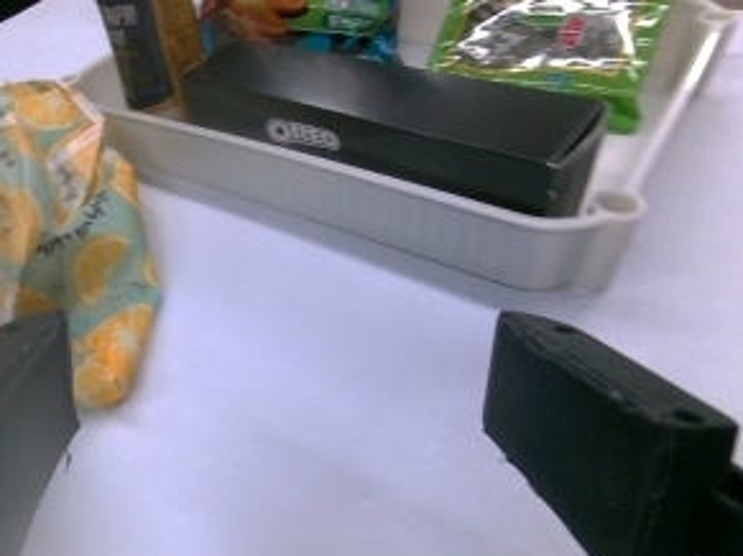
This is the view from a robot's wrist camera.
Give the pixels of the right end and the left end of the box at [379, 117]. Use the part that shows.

[597, 165] and [184, 76]

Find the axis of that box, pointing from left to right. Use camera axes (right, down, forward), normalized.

[0.87, 0.35, -0.34]

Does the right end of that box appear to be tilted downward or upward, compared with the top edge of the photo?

downward

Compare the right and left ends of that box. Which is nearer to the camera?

the right end

